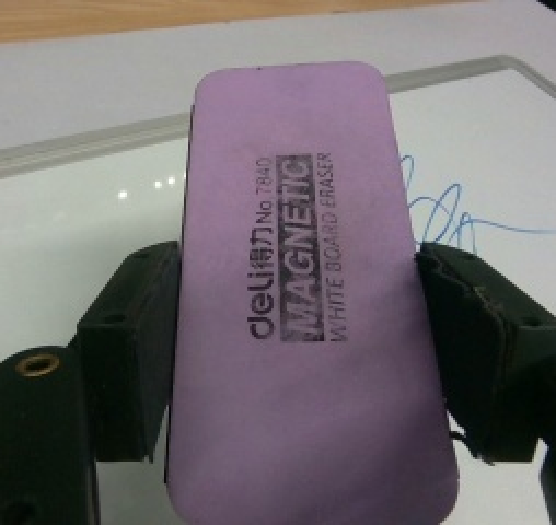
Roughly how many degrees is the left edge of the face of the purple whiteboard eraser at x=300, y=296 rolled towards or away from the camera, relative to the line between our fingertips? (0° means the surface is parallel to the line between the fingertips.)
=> 1° away
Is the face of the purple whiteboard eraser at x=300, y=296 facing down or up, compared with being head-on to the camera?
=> Up
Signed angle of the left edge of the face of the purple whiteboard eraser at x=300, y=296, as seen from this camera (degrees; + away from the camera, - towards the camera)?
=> -5
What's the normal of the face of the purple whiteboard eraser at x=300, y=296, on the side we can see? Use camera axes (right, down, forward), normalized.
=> (0.03, -0.44, -0.90)
